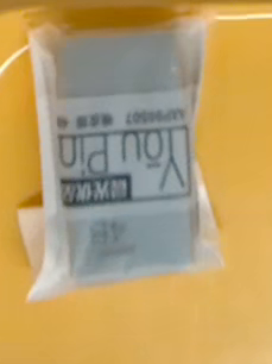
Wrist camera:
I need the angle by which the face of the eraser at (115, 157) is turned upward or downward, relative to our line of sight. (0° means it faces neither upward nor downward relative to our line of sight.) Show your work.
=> Normal (right, down, forward): x=-0.01, y=0.33, z=-0.94
Result: 18 deg down
